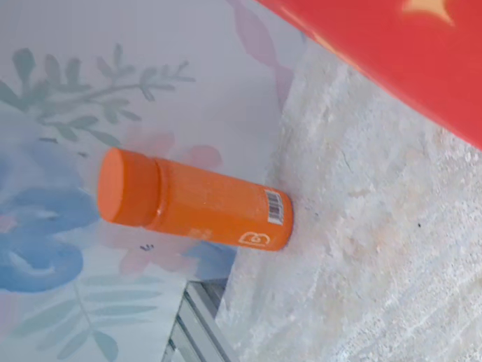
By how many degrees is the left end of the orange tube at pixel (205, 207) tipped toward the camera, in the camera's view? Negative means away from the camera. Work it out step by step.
Ends: left (98, 181); right (292, 228)
Axis, right to left (right, down, forward): [-0.91, -0.22, -0.35]
Result: 18
